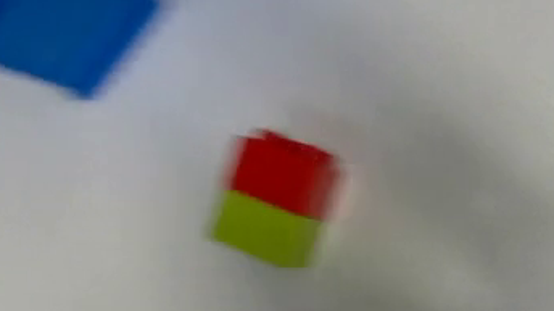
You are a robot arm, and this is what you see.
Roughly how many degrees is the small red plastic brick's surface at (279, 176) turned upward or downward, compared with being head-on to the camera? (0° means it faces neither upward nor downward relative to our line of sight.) 9 degrees up.
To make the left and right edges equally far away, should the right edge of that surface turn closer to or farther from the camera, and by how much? Turn it 20 degrees farther from the camera.
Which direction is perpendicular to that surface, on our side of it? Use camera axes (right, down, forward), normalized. (-0.34, -0.18, -0.92)
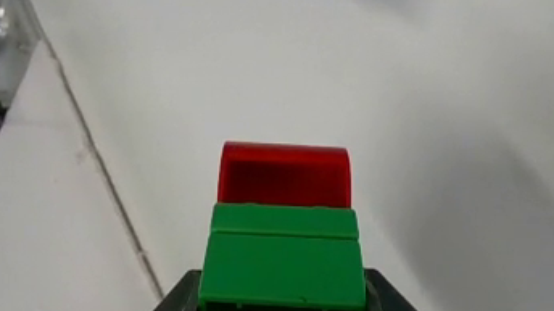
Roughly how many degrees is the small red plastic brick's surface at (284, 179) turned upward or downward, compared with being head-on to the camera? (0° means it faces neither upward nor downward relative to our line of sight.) 14 degrees up.
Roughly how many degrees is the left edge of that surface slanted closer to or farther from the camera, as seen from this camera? 1 degree farther.
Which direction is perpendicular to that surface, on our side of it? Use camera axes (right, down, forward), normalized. (-0.04, -0.27, -0.96)
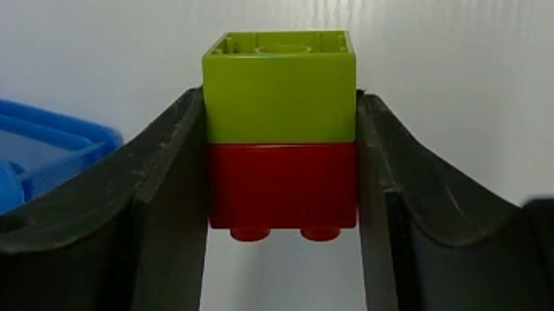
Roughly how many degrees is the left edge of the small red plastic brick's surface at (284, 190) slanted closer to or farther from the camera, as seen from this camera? 2 degrees farther.
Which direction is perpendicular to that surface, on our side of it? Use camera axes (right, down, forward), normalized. (-0.05, 0.38, -0.92)
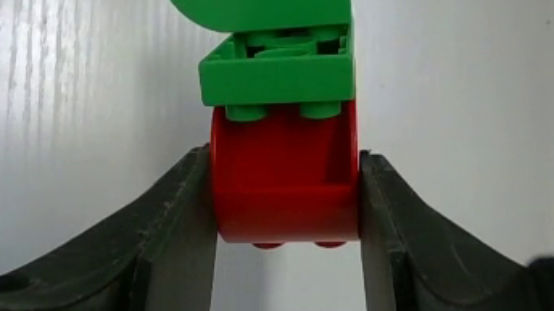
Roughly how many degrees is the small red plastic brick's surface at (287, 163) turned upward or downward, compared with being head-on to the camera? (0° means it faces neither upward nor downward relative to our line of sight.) 3 degrees down.
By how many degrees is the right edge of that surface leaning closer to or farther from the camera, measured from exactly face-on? 6 degrees closer.
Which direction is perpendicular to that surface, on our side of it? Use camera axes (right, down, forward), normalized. (-0.12, 0.04, -0.99)
